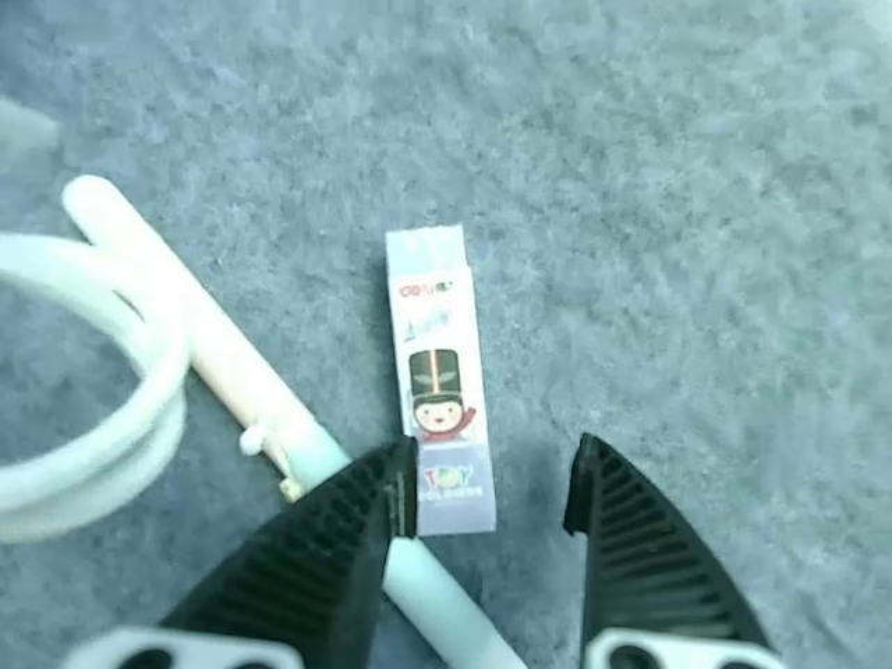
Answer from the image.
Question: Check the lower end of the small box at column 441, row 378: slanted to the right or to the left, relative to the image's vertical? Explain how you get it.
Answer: Ends: lower column 464, row 534; upper column 419, row 228
Result: right

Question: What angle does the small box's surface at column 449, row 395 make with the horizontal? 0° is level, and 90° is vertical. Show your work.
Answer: Normal (right, down, forward): x=-0.06, y=0.01, z=-1.00
Up: x=-0.07, y=-0.04, z=-1.00
Result: 3°

